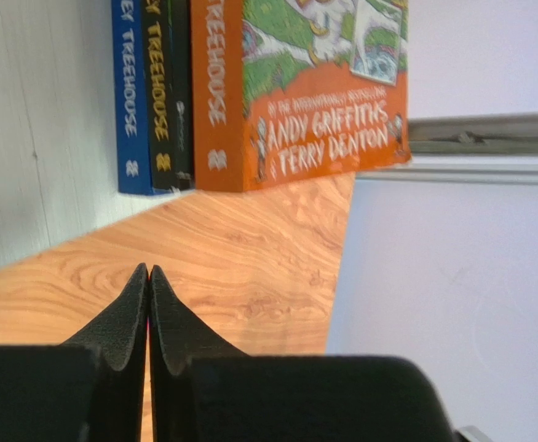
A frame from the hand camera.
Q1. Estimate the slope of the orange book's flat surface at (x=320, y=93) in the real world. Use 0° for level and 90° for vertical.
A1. 24°.

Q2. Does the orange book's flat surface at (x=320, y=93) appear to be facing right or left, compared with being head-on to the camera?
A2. Right.

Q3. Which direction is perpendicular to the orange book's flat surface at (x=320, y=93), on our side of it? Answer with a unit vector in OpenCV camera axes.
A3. [0.68, 0.07, -0.73]

